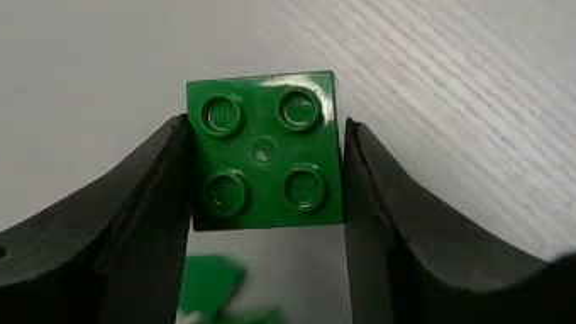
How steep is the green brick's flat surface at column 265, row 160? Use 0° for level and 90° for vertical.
10 degrees
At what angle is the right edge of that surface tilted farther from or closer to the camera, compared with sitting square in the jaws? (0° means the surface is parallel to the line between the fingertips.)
Closer by 1 degree
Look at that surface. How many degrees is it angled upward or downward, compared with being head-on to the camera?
Down by 5 degrees
